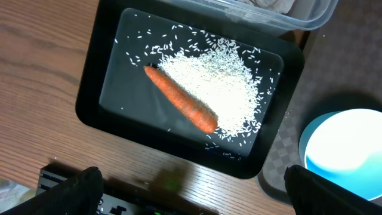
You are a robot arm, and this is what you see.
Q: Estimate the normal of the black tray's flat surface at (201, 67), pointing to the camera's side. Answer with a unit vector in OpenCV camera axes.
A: (-0.10, 0.14, -0.99)
